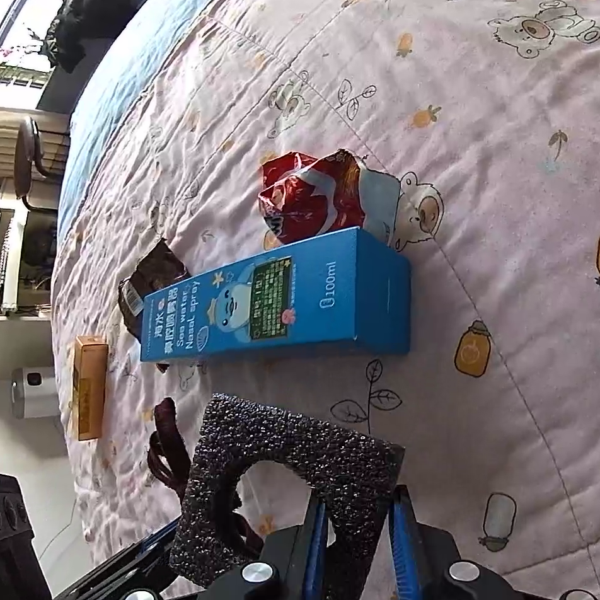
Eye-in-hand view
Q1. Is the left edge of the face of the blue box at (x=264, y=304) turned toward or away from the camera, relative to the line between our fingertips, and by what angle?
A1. away from the camera by 34 deg

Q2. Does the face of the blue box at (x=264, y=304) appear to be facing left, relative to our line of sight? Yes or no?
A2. yes

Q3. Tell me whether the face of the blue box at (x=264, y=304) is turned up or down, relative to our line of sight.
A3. up

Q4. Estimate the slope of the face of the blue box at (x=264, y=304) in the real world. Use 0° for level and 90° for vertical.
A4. 3 deg

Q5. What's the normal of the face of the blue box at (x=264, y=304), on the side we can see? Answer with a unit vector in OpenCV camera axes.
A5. x=-0.66, y=-0.19, z=-0.73

